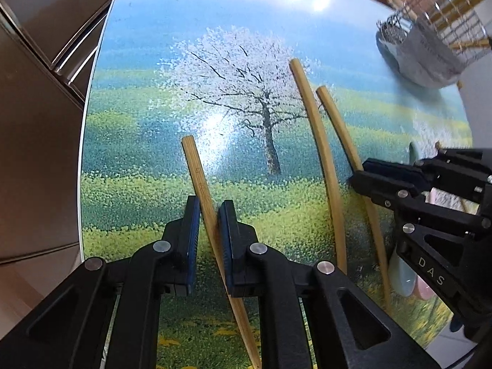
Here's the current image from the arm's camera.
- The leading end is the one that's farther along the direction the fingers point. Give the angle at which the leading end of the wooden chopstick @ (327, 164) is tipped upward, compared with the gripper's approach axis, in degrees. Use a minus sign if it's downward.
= 61
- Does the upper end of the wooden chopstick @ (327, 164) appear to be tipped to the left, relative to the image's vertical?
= Yes
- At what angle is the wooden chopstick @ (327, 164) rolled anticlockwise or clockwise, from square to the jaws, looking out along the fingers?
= 12° anticlockwise
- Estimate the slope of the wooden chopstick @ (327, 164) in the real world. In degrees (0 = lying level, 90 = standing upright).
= 0°
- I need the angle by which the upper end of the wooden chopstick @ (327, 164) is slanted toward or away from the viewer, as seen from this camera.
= 2° away
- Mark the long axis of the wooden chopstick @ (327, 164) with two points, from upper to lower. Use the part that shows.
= (293, 59) and (342, 274)
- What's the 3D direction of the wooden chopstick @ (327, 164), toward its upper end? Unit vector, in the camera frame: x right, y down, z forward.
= [-0.19, -0.98, 0.03]
